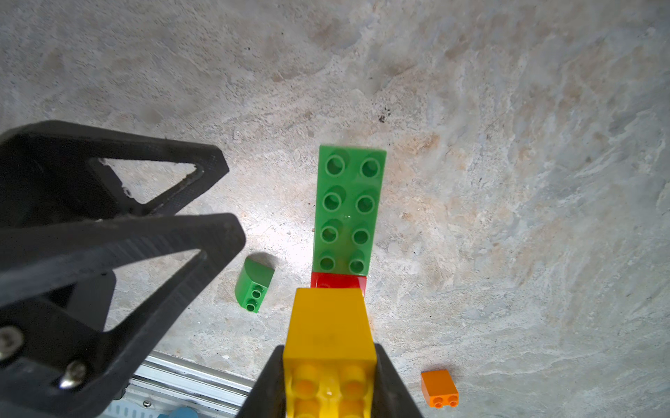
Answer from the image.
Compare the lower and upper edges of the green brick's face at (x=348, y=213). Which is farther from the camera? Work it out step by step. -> Normal (right, down, forward): x=0.03, y=0.31, z=-0.95
Result: Lower.
